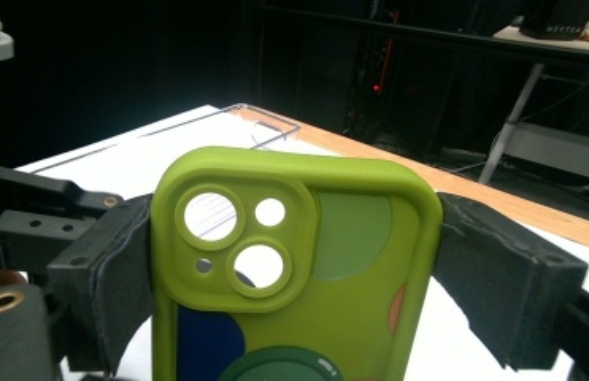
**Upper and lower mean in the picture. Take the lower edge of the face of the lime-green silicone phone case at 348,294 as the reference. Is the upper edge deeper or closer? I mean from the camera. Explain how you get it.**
Normal (right, down, forward): (0.11, 0.25, -0.96)
Result: Closer.

